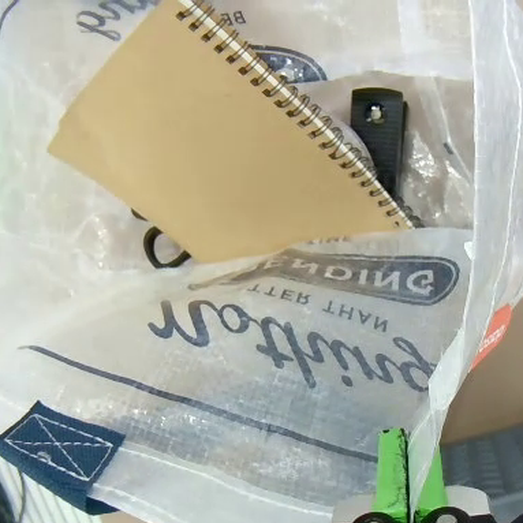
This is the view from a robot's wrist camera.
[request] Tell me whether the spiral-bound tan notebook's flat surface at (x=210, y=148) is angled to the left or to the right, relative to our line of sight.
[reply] Left
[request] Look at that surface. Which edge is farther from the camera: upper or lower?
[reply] Lower
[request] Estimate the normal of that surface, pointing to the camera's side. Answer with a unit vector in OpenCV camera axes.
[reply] x=-0.20, y=0.73, z=-0.65
